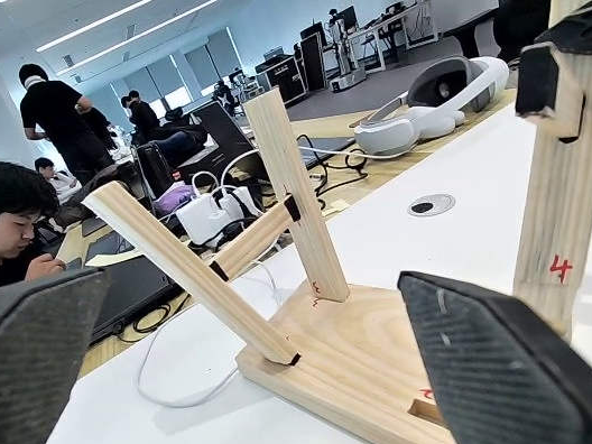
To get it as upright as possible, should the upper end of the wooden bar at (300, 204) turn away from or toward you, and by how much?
Turn it toward me by 2°.
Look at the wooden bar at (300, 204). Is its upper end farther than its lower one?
No.
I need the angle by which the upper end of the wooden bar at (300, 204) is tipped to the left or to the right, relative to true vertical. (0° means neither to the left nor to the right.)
Right by 2°.
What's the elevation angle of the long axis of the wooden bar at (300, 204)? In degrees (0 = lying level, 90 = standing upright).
87°.
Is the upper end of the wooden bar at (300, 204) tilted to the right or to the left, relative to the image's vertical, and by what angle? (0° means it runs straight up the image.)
Left by 20°.
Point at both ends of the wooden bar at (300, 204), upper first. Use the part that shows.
(260, 96) and (336, 303)
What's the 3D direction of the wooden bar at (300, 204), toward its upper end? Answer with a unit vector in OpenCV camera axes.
[-0.34, -0.87, -0.35]
